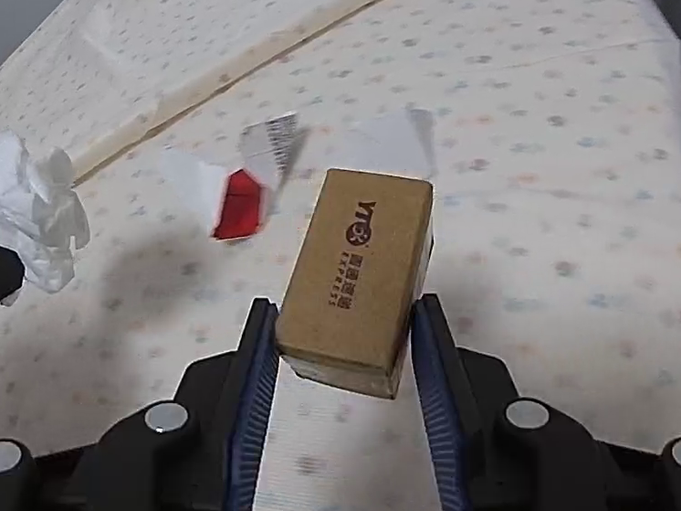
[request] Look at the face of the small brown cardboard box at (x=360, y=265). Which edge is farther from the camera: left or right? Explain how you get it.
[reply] Normal (right, down, forward): (-0.16, -0.45, -0.88)
Result: Left
